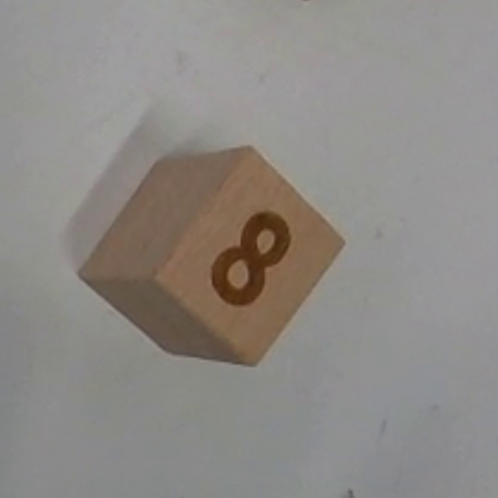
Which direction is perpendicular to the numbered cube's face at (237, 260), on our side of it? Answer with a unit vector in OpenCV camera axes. (0.58, 0.03, -0.81)
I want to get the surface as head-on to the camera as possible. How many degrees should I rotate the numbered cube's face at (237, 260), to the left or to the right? Turn it 35 degrees to the left.
